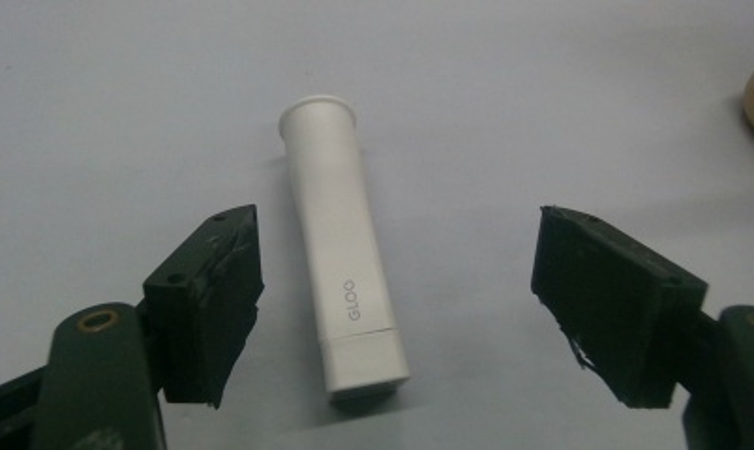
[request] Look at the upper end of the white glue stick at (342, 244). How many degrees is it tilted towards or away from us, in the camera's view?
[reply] 30° away
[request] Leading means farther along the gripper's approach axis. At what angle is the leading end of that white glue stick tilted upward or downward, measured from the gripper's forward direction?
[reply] 44° up
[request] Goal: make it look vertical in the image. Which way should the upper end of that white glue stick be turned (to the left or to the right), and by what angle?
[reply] turn it 11° right
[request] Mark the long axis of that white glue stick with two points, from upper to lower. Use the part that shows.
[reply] (315, 96) and (371, 396)
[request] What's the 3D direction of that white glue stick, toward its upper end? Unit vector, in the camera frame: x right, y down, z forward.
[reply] (-0.21, -0.86, 0.46)
